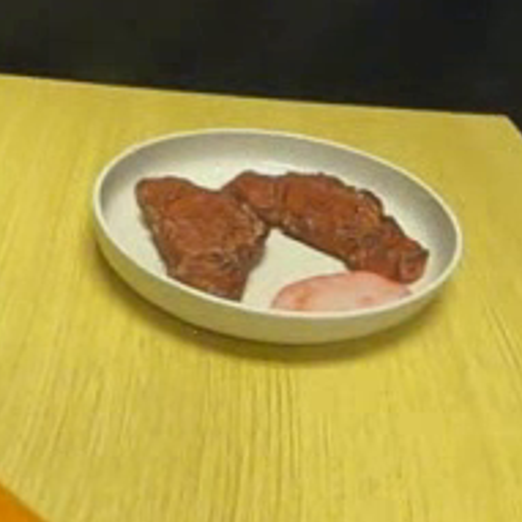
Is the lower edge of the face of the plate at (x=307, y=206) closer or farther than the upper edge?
Closer

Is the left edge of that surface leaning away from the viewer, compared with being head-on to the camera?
No

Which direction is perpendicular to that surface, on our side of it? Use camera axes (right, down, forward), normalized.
(0.19, -0.80, -0.57)

